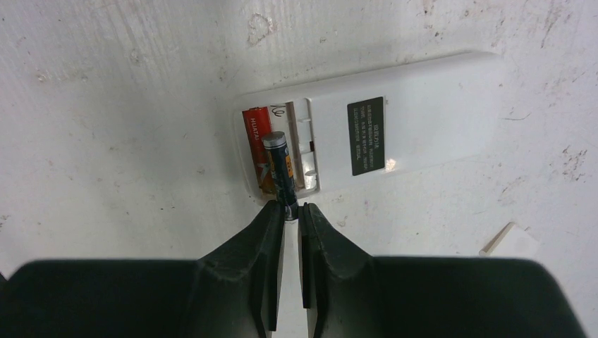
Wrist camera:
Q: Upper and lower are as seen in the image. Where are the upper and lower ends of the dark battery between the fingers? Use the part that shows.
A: (273, 131) and (292, 220)
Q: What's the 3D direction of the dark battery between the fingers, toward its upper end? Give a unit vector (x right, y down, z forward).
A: [-0.17, -0.88, -0.45]
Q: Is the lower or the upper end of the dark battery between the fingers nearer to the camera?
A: upper
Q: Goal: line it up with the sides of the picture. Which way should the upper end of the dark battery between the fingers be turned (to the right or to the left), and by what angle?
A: turn it 12° right
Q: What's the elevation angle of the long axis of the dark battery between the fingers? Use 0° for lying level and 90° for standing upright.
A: 3°
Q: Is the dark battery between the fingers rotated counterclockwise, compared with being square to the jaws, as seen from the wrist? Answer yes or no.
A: yes
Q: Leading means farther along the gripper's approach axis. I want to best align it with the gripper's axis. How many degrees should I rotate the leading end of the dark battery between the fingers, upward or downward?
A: turn it 67° down
